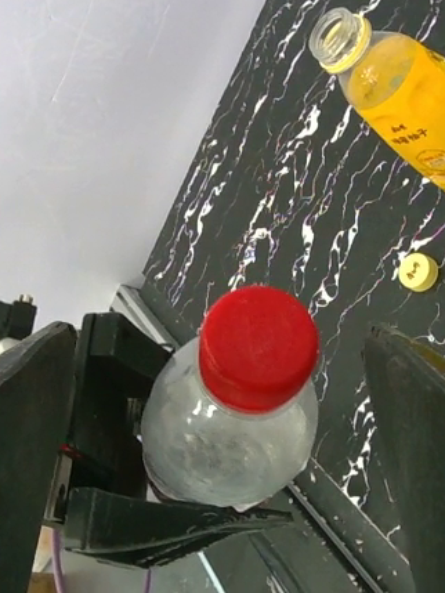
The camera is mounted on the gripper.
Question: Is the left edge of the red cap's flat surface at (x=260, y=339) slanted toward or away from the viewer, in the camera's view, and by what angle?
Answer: toward the viewer by 4°

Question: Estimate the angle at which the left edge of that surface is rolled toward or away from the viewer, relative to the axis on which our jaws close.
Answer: toward the viewer by 1°

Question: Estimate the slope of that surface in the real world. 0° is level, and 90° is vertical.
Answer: 52°

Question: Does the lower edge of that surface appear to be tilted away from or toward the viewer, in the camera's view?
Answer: toward the viewer

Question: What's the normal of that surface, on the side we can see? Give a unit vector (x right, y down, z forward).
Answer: x=0.00, y=-0.35, z=-0.94

